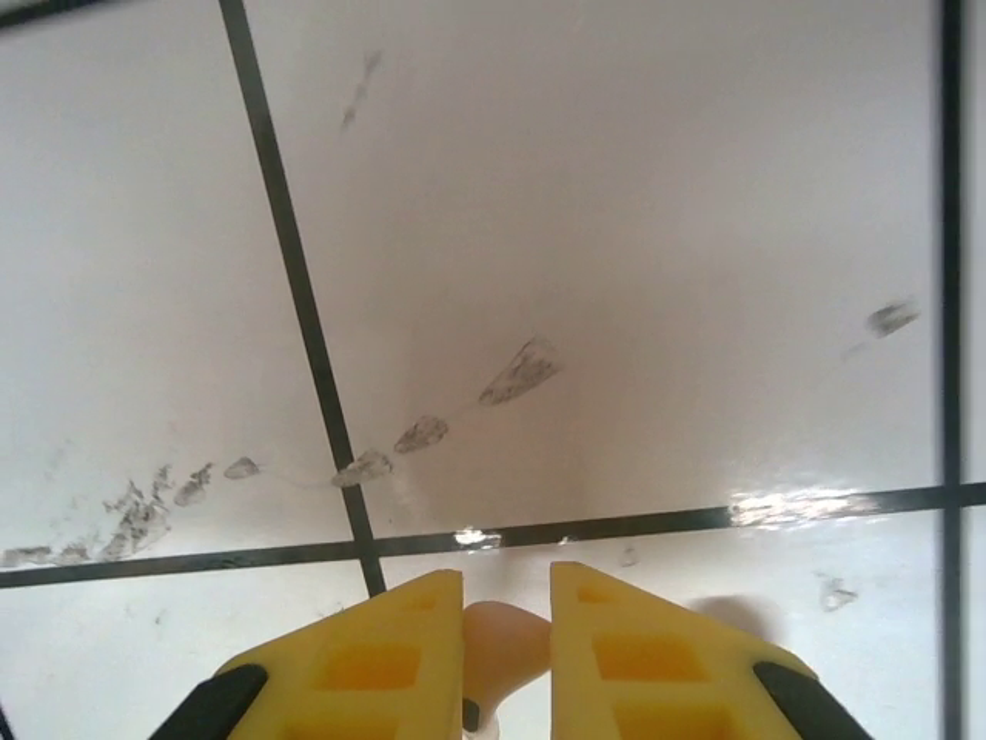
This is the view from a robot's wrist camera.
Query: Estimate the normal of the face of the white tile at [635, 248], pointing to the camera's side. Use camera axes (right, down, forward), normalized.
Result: x=-0.14, y=0.24, z=-0.96
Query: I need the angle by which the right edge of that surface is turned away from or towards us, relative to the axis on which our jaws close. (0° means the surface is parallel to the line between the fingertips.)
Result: Towards us by 8 degrees.
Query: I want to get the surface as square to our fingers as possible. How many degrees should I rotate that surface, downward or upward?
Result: Turn it downward by 12 degrees.
